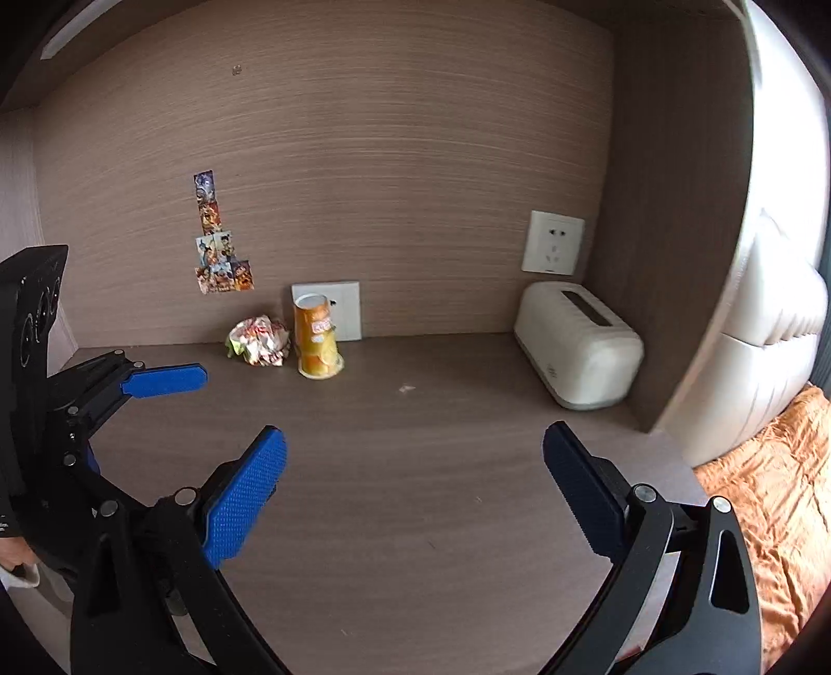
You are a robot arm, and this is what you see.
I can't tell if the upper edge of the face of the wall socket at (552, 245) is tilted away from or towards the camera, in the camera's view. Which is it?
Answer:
Towards the camera
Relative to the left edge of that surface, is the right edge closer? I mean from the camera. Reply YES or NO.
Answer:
NO
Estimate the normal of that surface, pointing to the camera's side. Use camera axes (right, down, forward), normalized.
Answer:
[0.10, 0.52, -0.85]
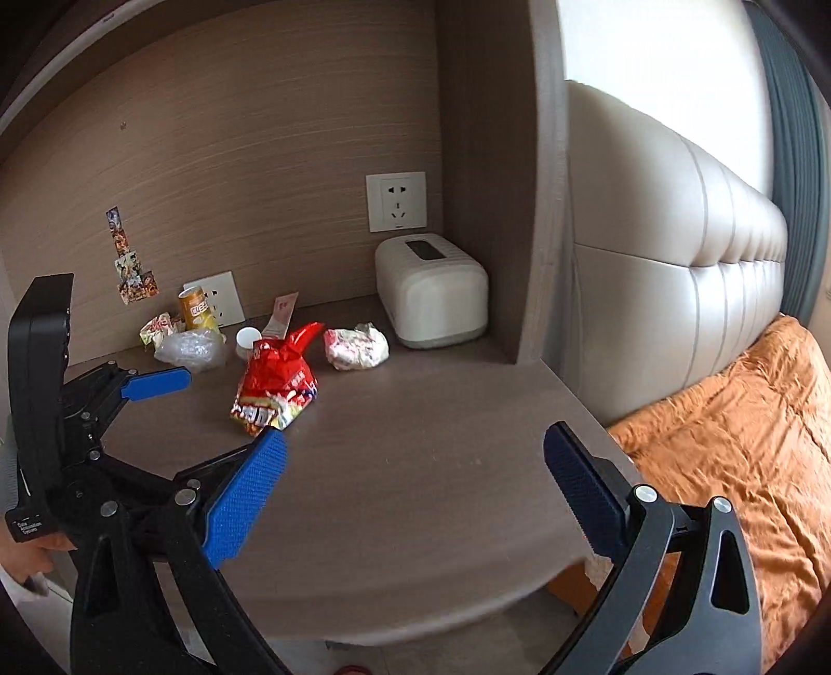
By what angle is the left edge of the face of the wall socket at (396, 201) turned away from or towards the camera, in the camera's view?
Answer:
Towards the camera by 12 degrees
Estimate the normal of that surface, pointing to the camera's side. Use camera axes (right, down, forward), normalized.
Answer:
[0.26, 0.50, -0.83]
